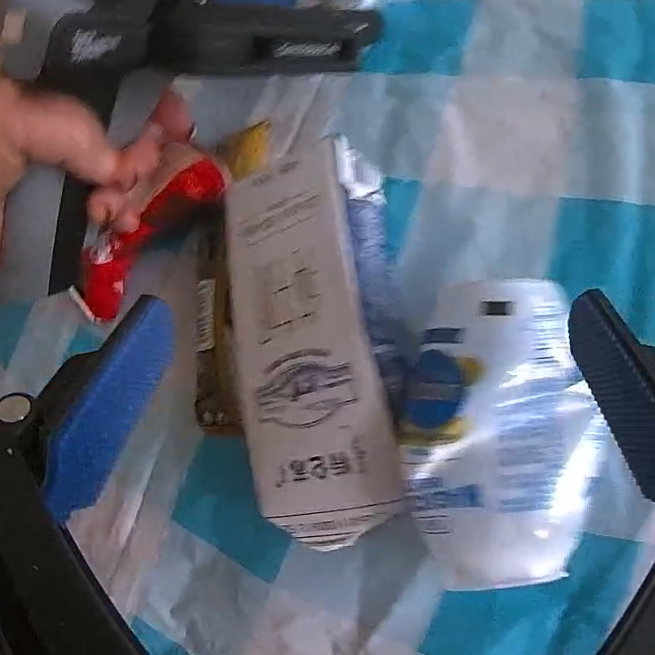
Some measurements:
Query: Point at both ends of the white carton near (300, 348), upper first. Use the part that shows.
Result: (274, 143) and (338, 548)
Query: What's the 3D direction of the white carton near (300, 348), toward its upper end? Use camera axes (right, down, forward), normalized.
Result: (-0.16, -0.95, 0.26)
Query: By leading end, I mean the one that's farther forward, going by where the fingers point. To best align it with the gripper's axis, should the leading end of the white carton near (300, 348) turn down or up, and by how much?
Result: Turn it down by 42 deg.
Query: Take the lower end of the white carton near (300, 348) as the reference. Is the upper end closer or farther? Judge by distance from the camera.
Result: Farther.
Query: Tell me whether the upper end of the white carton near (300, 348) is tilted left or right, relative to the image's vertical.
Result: Left.
